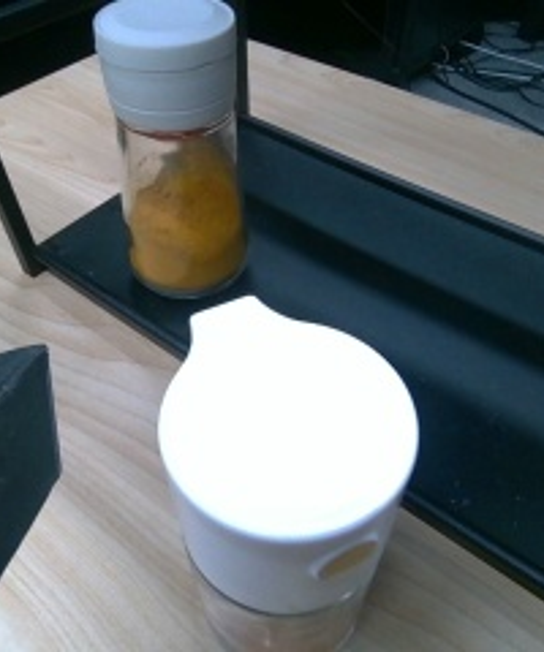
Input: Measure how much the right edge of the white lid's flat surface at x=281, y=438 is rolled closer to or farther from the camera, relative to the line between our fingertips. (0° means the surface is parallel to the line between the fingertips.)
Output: closer to the camera by 2 degrees
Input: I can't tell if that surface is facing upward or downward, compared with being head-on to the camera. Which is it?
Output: upward
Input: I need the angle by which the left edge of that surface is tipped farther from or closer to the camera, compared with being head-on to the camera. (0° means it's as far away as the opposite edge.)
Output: 0 degrees
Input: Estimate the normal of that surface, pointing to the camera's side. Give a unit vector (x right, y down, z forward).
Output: [-0.01, -0.66, -0.76]
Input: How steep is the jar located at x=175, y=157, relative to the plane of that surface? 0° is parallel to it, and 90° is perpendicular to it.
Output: 87 degrees
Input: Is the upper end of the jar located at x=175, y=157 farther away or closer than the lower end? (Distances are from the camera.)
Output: closer
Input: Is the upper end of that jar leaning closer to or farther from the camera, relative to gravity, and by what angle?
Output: 0 degrees
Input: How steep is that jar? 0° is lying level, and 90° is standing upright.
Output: 88 degrees
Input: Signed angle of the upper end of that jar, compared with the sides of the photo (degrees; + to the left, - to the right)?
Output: 5
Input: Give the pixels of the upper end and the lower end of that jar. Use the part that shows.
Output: x=162, y=0 and x=186, y=296
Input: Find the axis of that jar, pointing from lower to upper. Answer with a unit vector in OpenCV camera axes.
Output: [0.05, -0.67, -0.74]
